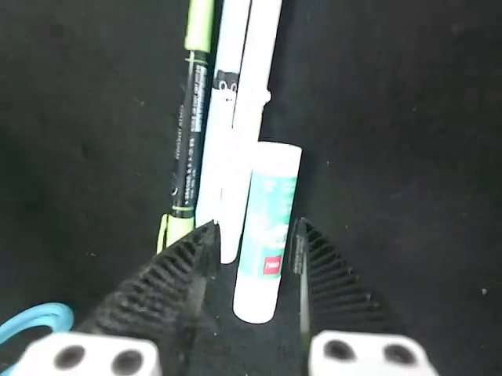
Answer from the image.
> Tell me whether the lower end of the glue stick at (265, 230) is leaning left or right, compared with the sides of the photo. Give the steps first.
Ends: lower (251, 323); upper (279, 143)
Result: Left.
